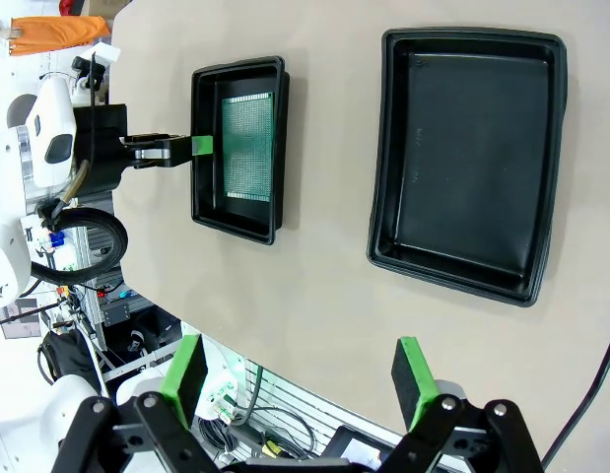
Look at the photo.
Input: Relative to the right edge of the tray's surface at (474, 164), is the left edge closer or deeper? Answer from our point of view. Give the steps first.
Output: Normal (right, down, forward): x=-0.61, y=0.19, z=-0.77
Result: Deeper.
